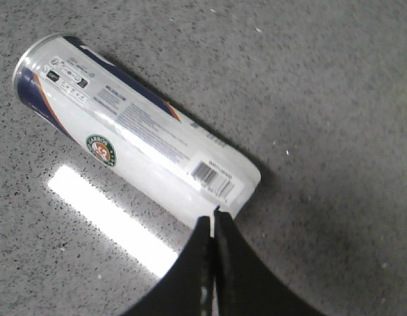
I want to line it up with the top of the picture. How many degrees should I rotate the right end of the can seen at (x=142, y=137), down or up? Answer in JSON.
{"turn": "up", "degrees": 36}

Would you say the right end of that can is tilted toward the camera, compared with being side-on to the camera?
yes

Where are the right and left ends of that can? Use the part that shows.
(x=241, y=209) and (x=25, y=51)

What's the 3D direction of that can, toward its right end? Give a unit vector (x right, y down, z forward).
(0.81, 0.58, -0.09)

